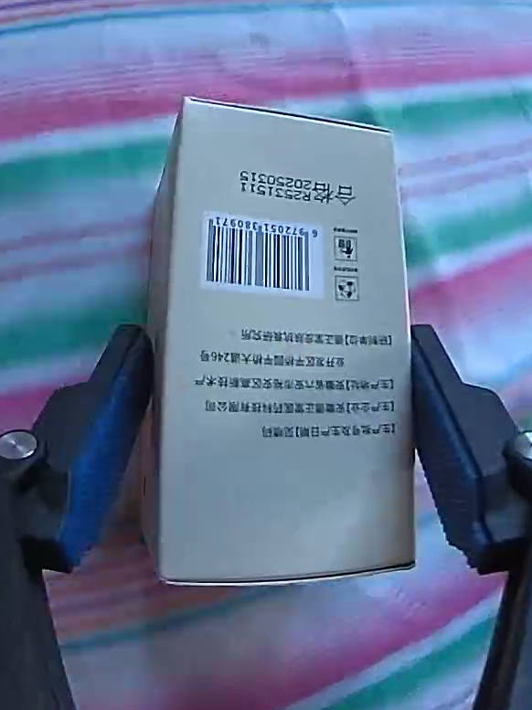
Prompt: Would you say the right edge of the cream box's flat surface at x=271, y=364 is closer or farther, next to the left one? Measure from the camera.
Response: farther

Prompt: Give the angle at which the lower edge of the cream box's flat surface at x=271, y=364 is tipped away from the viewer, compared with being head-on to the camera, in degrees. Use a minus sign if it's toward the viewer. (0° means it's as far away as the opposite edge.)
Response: -3

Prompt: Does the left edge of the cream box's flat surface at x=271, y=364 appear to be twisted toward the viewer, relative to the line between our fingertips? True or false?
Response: true

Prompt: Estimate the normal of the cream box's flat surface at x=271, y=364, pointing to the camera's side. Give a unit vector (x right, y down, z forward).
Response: [0.26, -0.07, -0.96]

